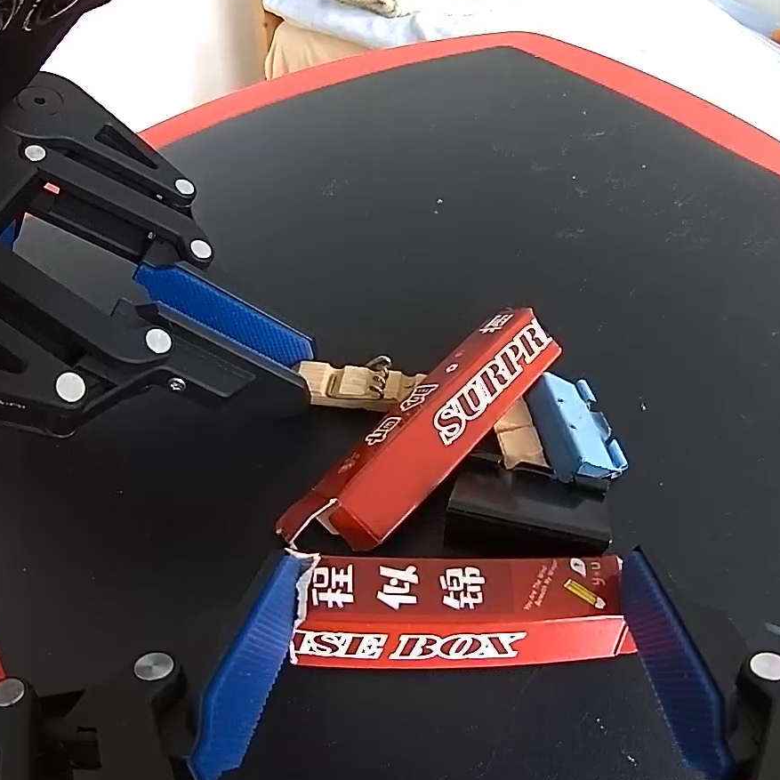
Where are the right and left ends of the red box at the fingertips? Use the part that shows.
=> 542,321 and 300,557
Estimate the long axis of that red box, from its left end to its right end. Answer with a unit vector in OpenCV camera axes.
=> (0.69, -0.62, 0.37)
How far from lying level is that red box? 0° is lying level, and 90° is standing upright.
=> 3 degrees
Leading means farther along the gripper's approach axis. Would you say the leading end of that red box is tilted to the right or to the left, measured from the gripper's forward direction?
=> Right
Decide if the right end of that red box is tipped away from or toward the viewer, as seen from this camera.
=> Away
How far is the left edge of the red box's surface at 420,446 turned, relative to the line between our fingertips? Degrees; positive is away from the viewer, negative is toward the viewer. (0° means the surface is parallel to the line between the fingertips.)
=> -24
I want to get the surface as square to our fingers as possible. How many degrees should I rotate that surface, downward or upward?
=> Turn it down by 27 degrees
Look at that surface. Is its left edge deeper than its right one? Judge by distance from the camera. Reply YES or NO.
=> NO
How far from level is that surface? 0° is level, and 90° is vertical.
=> 30 degrees
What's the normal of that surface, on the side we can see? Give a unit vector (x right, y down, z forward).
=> (0.30, -0.25, -0.92)
